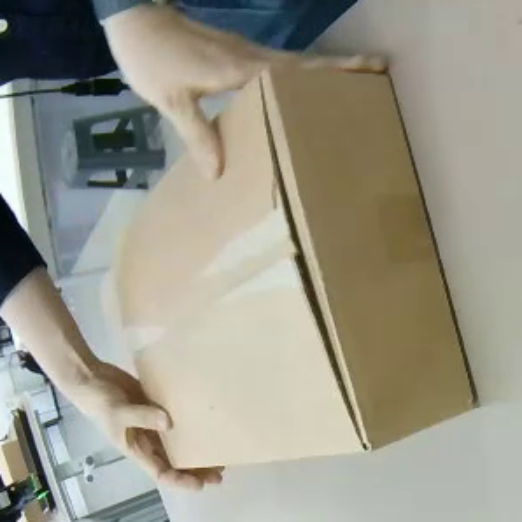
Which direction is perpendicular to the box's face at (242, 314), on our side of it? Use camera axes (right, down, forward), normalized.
[-0.84, 0.16, -0.52]

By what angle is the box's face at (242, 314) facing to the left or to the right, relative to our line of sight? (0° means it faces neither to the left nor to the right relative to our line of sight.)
Left by 61 deg

